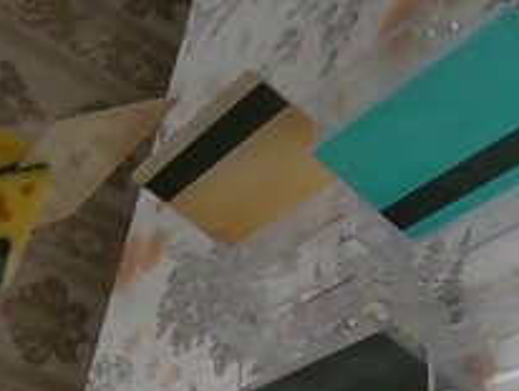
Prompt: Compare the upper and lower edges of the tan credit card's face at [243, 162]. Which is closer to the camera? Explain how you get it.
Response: Normal (right, down, forward): [-0.29, 0.67, -0.69]
Result: The upper edge

